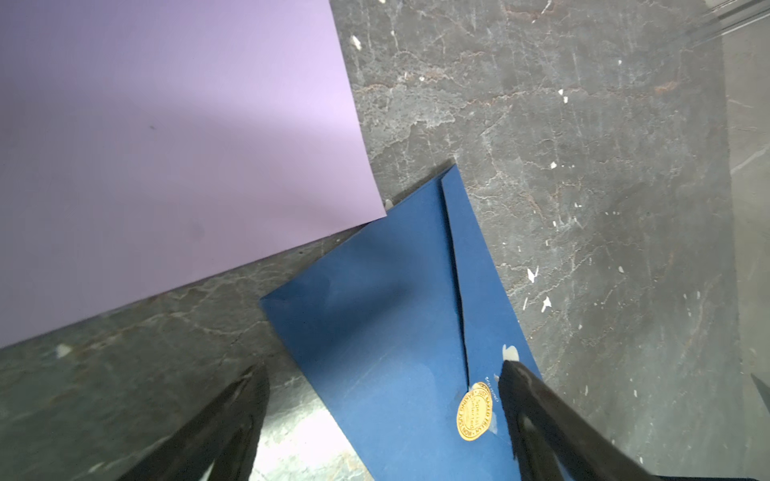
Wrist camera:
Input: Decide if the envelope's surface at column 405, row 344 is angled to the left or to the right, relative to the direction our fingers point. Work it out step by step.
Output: Normal (right, down, forward): x=0.48, y=0.00, z=-0.88
Fingers: x=0.00, y=-0.48, z=0.88
Result: Right
